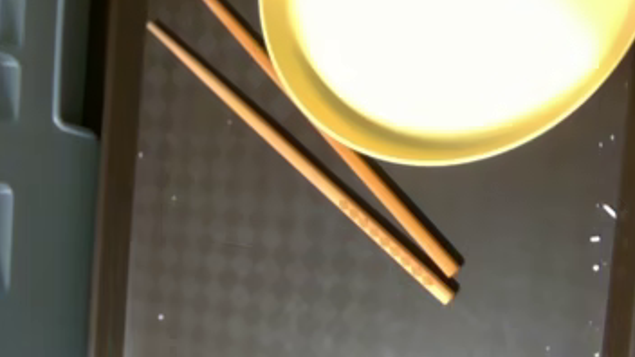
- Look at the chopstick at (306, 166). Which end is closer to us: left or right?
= the right end
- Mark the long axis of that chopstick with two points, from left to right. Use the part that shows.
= (148, 22) and (451, 299)
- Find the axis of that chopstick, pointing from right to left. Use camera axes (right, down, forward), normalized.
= x=-0.68, y=-0.62, z=0.39
